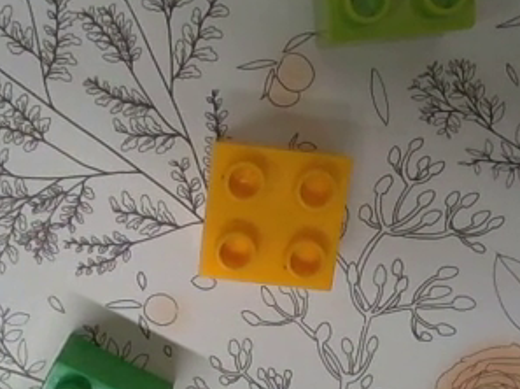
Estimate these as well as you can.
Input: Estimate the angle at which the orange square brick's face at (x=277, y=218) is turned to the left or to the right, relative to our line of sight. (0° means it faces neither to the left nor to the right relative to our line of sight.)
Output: to the right by 4 degrees
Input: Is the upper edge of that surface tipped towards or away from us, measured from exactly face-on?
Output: towards us
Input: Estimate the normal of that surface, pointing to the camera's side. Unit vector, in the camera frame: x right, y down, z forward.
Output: x=0.04, y=0.12, z=-0.99
